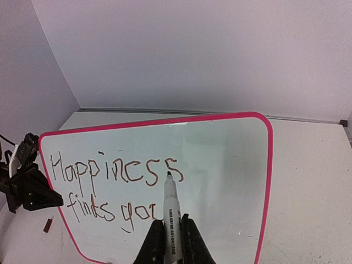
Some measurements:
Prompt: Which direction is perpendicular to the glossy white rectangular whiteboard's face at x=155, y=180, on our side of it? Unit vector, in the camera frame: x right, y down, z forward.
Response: (-0.15, 0.20, -0.97)

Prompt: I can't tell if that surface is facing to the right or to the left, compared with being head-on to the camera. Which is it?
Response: To the left.

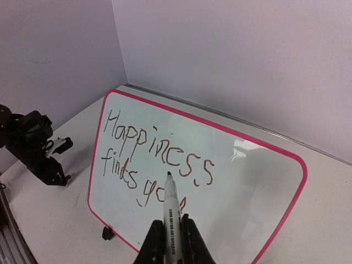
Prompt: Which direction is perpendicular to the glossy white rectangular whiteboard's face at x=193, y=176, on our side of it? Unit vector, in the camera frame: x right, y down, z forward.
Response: (-0.49, 0.01, -0.87)

